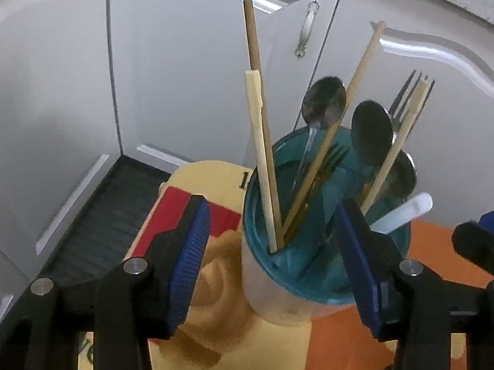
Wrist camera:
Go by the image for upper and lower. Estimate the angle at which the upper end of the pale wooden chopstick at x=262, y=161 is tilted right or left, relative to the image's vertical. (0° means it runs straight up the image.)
Left by 8 degrees
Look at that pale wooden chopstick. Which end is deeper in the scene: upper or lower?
Lower
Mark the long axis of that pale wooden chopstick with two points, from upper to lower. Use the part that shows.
x=250, y=70 and x=274, y=252
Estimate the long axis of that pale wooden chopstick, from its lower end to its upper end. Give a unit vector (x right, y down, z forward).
x=-0.14, y=-0.79, z=-0.60
